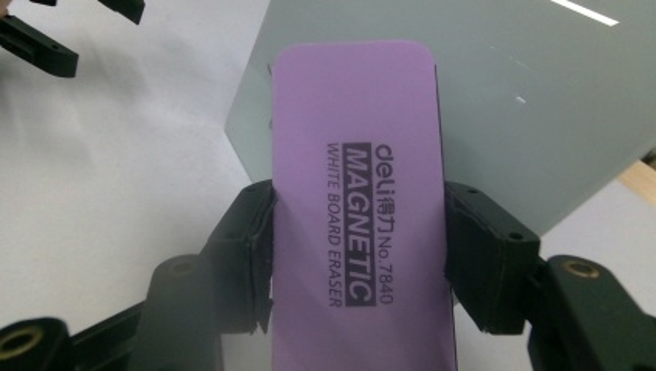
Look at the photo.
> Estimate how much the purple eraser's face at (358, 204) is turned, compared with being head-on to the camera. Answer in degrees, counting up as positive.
5
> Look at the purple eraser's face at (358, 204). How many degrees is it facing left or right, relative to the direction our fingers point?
left by 5 deg
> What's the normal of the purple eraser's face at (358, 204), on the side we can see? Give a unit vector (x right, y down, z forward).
[-0.07, -0.14, -0.99]
